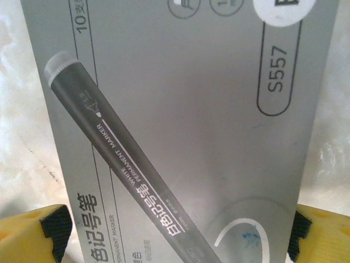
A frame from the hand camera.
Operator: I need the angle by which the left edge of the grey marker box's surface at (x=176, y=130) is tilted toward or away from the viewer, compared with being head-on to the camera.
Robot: Away by 8 degrees.
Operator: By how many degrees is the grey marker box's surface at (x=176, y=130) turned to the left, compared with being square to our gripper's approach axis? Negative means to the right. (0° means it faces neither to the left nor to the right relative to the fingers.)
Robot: 8
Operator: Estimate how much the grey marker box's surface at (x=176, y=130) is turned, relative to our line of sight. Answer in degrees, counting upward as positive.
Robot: -20
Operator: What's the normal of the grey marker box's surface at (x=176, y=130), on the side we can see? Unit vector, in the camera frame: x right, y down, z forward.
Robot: [-0.14, 0.34, -0.93]
